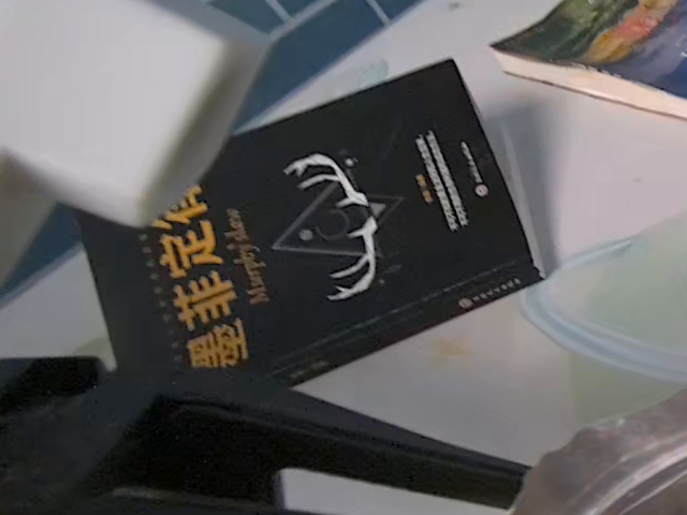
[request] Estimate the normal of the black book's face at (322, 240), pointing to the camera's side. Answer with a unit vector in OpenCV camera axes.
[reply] (-0.52, -0.36, -0.77)
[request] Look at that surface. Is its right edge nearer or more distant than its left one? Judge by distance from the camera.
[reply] nearer
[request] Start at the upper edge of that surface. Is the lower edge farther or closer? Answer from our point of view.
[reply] closer
